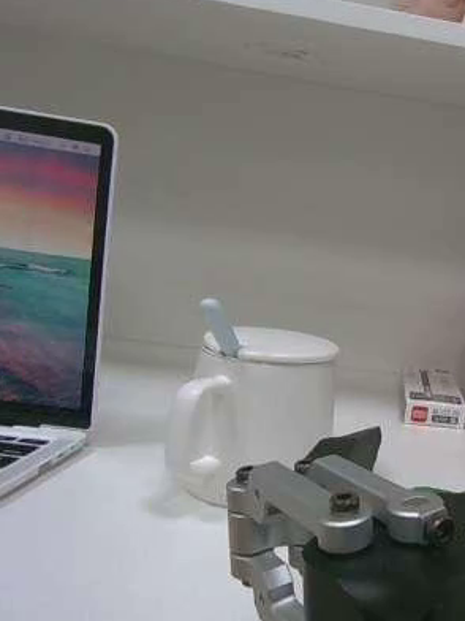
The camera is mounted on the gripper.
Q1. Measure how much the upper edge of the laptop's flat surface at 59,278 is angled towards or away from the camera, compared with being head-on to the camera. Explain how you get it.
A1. Normal (right, down, forward): (-0.31, 0.15, -0.94)
Result: 7 degrees towards the camera.

